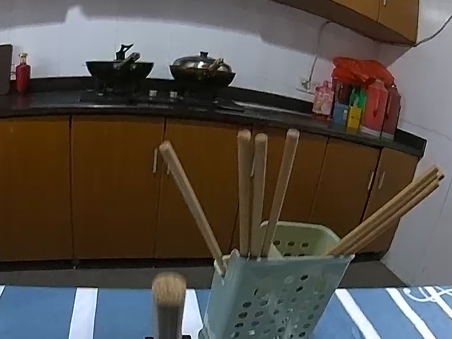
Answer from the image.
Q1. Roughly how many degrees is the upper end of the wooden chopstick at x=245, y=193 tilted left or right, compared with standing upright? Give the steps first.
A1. Ends: upper x=244, y=129; lower x=243, y=256
Axis, lower to upper (right, down, forward): [-0.04, -0.73, -0.68]
Up: [0.17, -0.95, -0.25]
Result: left by 8 degrees

